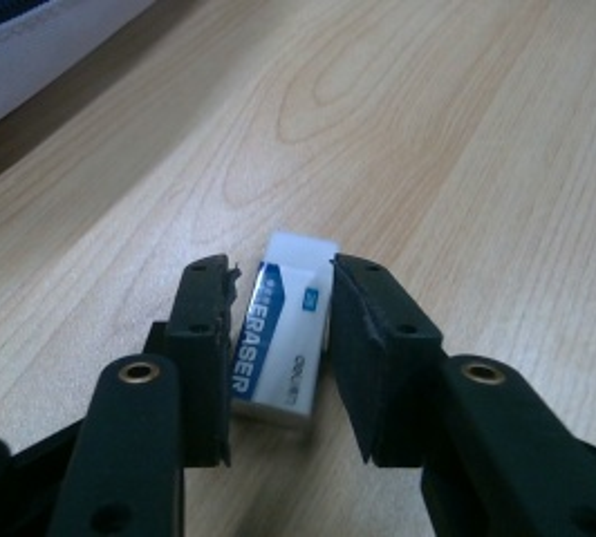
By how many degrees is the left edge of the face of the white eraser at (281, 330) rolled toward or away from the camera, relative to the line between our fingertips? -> Toward the camera by 2 deg.
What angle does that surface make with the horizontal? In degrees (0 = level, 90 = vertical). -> 2 deg.
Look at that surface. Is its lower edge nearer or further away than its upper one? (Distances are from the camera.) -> Nearer.
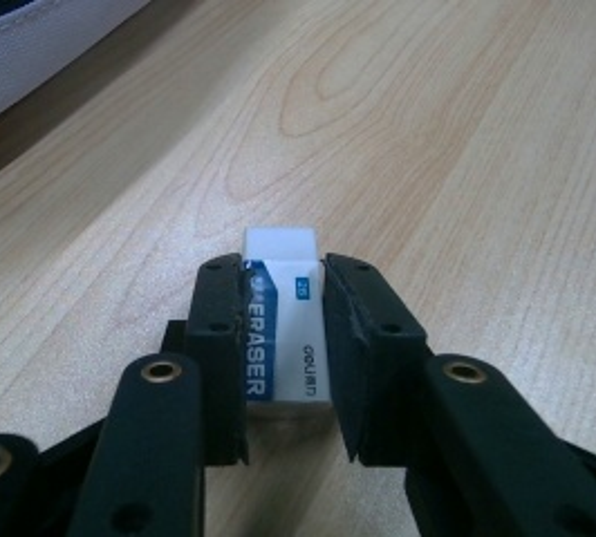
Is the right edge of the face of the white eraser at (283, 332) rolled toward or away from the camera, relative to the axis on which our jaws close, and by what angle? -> Away from the camera by 2 deg.
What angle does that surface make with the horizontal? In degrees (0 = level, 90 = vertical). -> 7 deg.
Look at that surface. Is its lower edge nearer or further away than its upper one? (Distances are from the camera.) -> Nearer.
